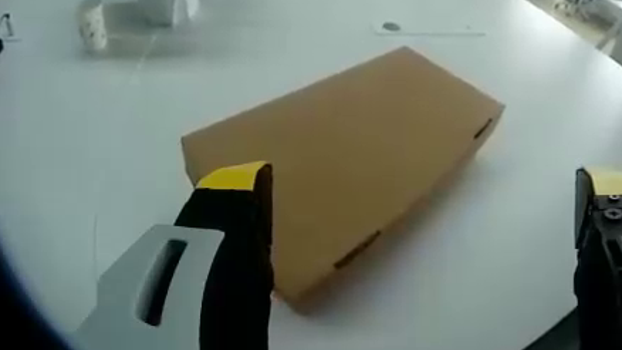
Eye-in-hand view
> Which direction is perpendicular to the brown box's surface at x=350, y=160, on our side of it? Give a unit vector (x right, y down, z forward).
[0.01, -0.57, -0.82]
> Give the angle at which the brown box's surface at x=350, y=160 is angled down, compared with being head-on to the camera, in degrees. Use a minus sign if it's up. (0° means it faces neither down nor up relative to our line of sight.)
-38
